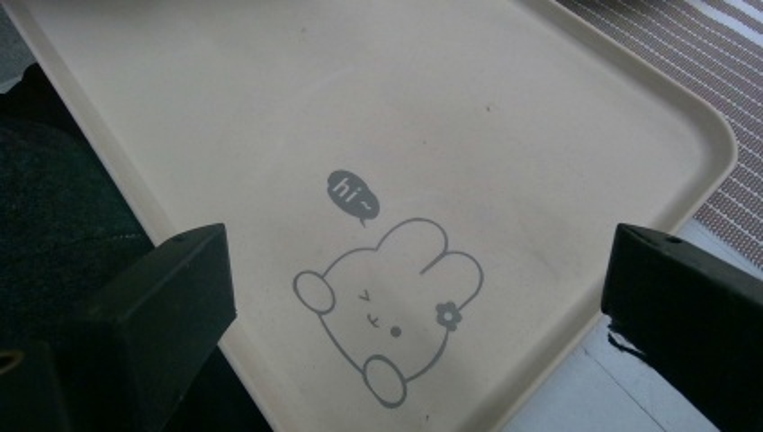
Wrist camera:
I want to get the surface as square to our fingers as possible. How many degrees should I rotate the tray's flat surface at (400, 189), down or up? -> turn it down by 44°
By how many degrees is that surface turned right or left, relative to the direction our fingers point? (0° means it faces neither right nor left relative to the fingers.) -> right by 2°
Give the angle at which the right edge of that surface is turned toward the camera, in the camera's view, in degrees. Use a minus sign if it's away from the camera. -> -5
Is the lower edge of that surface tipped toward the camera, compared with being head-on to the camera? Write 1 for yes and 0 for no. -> 1
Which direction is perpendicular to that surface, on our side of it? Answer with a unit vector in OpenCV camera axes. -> (0.03, -0.43, -0.90)
